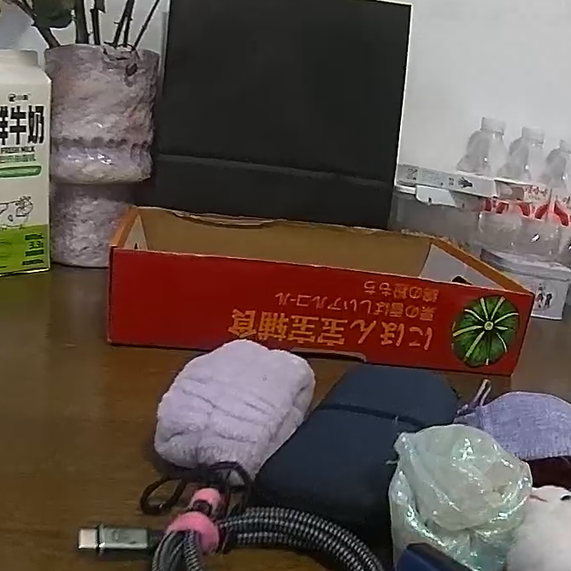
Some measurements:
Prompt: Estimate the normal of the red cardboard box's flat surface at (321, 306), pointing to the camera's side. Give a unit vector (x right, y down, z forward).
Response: x=0.14, y=0.31, z=-0.94

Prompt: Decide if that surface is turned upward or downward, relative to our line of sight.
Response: Down.

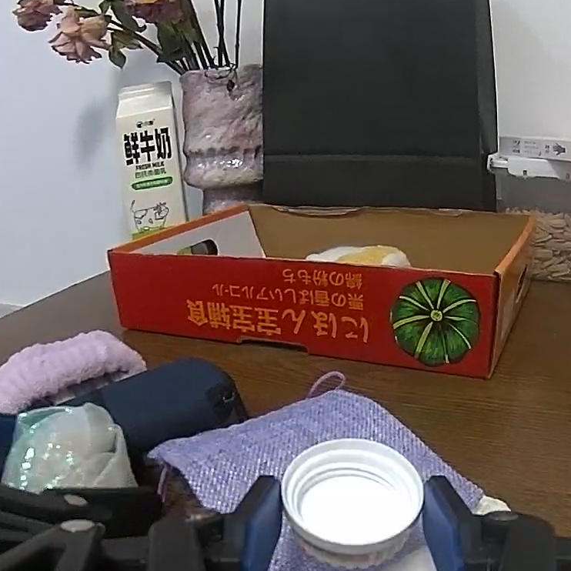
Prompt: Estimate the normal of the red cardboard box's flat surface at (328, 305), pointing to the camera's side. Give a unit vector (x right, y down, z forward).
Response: x=-0.48, y=0.32, z=-0.81

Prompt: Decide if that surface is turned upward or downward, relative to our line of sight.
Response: Down.

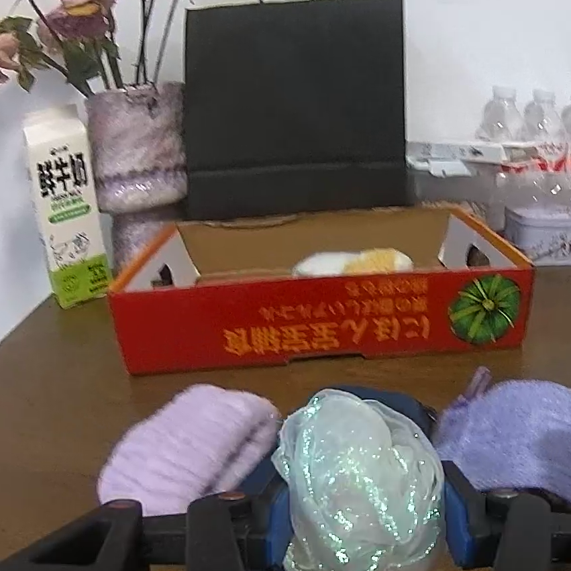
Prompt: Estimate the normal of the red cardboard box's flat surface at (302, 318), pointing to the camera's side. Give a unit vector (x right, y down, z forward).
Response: x=-0.02, y=0.38, z=-0.92

